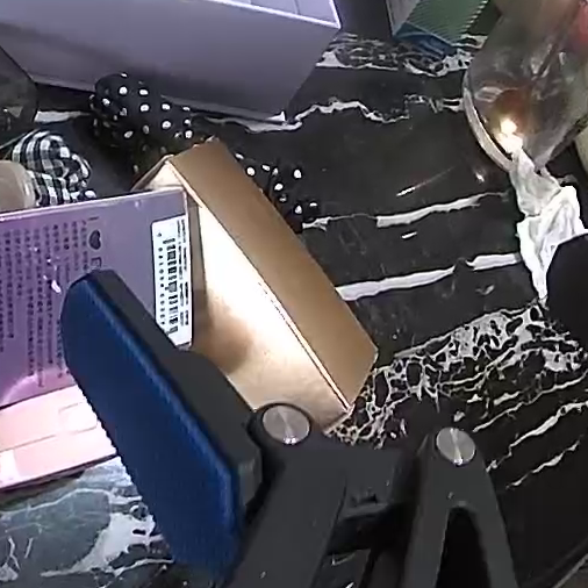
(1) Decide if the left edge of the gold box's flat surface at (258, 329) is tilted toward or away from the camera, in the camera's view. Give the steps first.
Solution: Normal (right, down, forward): [-0.28, 0.32, -0.90]
Result: away from the camera
